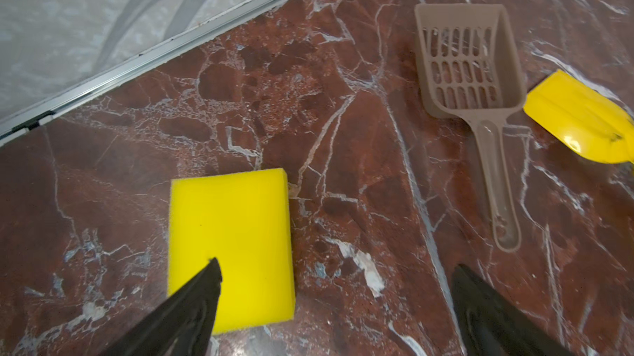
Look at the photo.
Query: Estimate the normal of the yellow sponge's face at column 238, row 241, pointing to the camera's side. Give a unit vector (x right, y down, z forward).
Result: x=0.04, y=-0.12, z=-0.99
